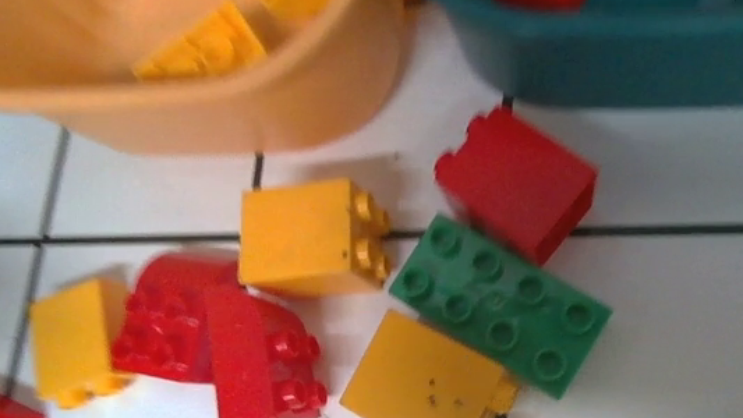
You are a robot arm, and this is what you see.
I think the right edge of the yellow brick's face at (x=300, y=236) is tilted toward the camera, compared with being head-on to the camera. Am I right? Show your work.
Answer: Normal (right, down, forward): [-0.33, -0.33, -0.88]
Result: Yes
